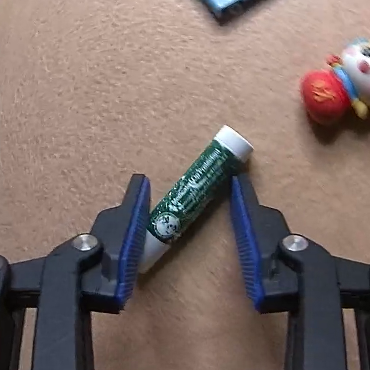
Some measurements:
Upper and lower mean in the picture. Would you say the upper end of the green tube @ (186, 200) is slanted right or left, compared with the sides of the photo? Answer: right
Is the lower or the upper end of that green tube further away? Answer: lower
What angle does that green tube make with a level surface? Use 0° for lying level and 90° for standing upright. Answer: 1 degree
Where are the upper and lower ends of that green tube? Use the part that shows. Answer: (237, 132) and (134, 266)
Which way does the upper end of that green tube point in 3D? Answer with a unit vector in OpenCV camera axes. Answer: x=0.59, y=-0.80, z=-0.12
